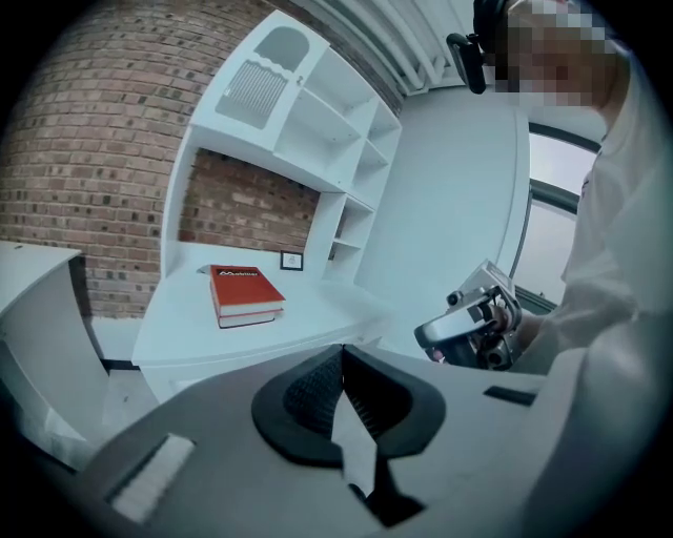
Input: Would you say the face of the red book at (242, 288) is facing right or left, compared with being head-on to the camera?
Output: Right
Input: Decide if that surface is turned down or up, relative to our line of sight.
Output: Up
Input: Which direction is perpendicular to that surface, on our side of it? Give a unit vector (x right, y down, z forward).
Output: [0.31, -0.92, -0.24]
